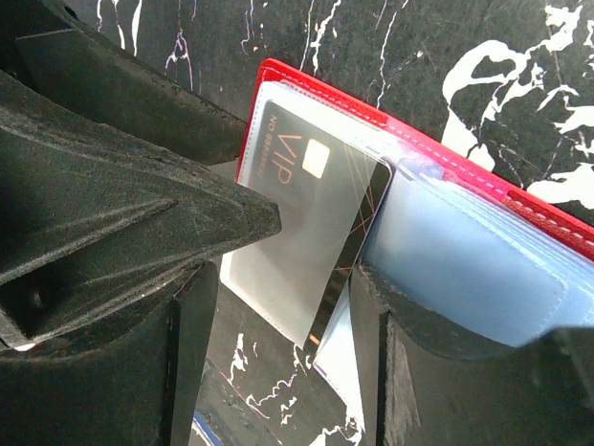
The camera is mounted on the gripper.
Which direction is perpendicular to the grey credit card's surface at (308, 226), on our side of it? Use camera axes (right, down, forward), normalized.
[-0.69, 0.23, -0.69]
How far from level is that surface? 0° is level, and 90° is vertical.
1°
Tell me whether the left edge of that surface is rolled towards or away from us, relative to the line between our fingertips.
Away from us
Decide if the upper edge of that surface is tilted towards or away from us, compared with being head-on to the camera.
Towards us
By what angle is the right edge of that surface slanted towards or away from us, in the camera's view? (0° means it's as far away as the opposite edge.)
44° towards us
